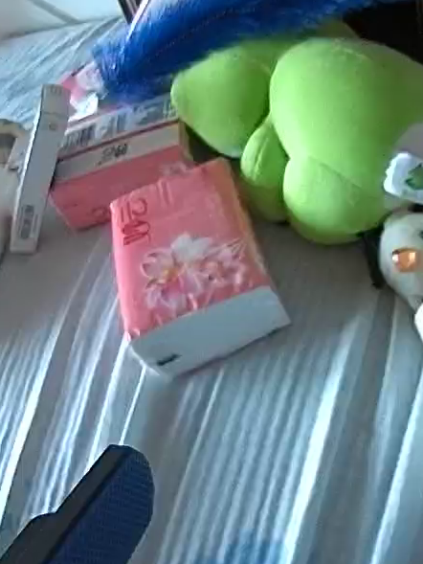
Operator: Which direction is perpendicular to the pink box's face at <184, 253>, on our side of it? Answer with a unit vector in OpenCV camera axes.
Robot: [-0.33, -0.54, -0.77]
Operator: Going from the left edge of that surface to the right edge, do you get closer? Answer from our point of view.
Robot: Yes
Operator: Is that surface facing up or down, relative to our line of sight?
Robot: Up
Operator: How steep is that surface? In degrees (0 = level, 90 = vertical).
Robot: 2 deg
